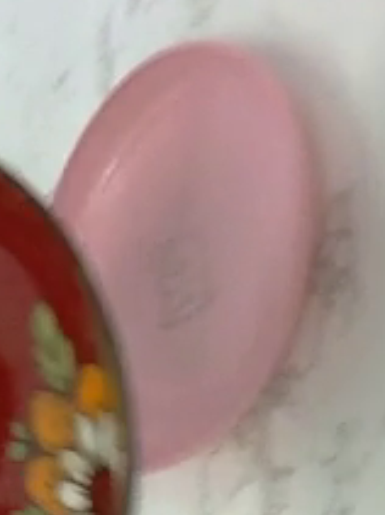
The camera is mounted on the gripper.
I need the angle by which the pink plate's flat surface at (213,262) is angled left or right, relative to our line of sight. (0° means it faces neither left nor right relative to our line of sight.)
left by 50 degrees
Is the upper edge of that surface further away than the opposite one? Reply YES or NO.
YES
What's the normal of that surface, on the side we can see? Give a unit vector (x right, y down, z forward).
x=-0.75, y=-0.24, z=-0.61
